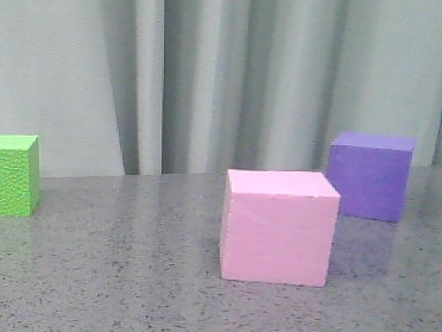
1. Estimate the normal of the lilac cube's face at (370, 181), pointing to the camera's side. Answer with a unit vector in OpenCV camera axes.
(-0.31, 0.20, -0.93)
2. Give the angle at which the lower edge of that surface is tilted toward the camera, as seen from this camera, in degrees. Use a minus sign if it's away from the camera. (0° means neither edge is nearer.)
-13
